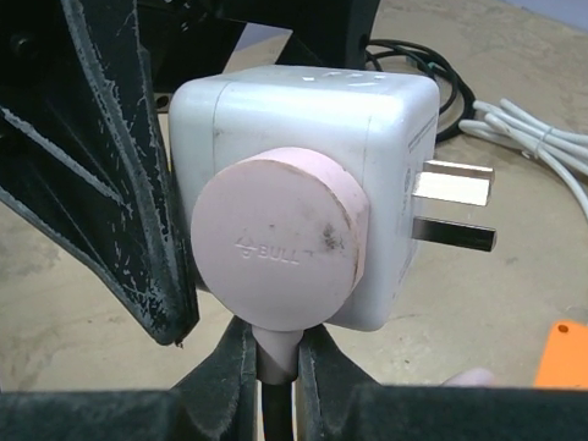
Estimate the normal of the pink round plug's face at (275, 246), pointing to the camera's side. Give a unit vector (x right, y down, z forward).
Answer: (-0.27, 0.29, -0.92)
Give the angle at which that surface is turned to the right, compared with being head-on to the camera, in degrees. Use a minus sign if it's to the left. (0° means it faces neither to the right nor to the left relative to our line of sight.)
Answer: -19
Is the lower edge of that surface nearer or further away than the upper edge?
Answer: Further away.
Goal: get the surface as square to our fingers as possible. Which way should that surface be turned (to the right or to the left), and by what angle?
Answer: Turn it to the right by 19 deg.
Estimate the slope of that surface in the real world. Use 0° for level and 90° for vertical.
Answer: 63 deg.
